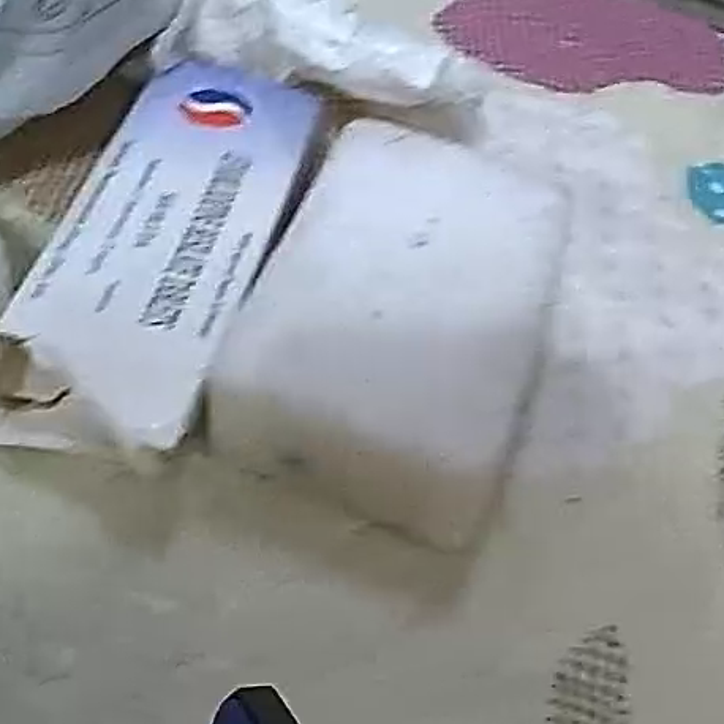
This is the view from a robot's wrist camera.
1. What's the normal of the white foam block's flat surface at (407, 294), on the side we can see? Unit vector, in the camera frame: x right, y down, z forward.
[0.12, -0.65, -0.75]
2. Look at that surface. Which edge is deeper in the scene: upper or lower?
The upper edge
